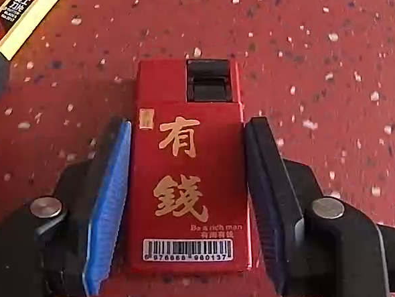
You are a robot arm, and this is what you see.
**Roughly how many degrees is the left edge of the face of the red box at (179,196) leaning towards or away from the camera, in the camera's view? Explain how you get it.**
Normal (right, down, forward): (0.00, -0.41, -0.91)
Result: away by 2 degrees

